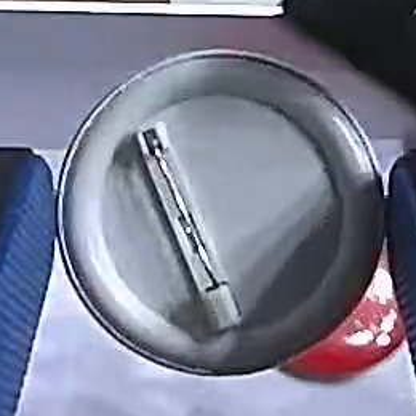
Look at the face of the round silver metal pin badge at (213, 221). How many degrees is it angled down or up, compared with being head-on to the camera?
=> Down by 1 degree.
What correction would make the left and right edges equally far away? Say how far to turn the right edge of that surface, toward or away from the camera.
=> Turn it toward the camera by 2 degrees.
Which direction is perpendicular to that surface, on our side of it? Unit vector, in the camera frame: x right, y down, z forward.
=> [0.03, 0.01, -1.00]
